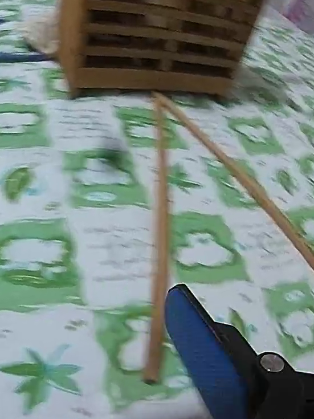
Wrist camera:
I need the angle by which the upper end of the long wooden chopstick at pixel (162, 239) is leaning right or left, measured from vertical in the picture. Right by 2 deg
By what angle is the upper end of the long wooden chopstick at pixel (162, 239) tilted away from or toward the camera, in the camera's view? Away by 43 deg
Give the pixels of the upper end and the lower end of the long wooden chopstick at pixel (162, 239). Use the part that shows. (158, 94) and (150, 383)
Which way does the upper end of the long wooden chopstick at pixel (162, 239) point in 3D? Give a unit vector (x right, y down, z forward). [0.01, -0.77, 0.64]
